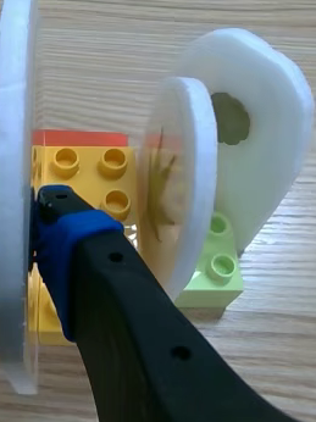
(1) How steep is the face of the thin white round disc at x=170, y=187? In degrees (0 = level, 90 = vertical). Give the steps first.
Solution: Normal (right, down, forward): [-0.96, -0.03, -0.29]
Up: [0.18, -0.47, -0.87]
Result: 85 degrees
